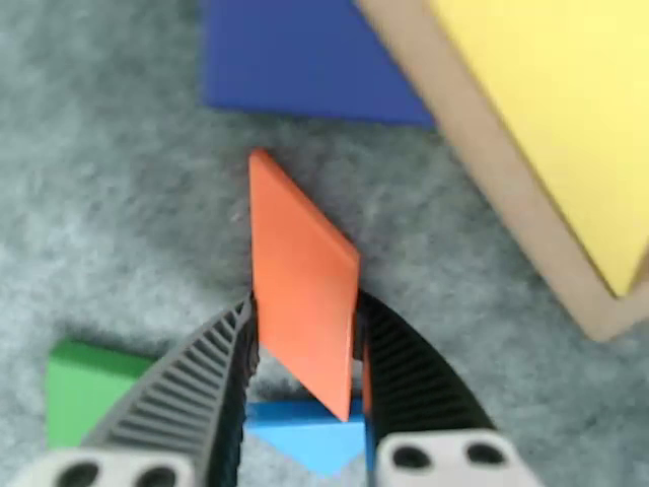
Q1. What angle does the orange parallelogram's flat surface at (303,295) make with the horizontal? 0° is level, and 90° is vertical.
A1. 19°

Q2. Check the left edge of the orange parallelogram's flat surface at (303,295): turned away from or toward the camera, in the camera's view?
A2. away from the camera

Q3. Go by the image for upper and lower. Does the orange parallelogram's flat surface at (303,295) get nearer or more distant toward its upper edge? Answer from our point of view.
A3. nearer

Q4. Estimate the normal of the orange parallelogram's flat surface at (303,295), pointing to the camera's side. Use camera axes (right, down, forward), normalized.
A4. x=-0.28, y=0.47, z=-0.84

